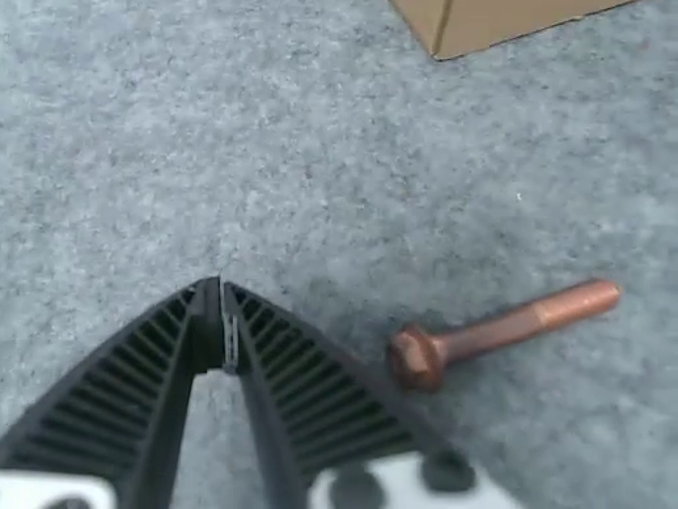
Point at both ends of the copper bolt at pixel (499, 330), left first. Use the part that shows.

(391, 368) and (619, 289)

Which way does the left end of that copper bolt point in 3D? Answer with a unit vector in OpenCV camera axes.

[-0.90, 0.27, -0.34]

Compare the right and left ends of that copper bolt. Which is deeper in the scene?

right

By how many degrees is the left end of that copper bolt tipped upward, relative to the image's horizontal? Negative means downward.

-19

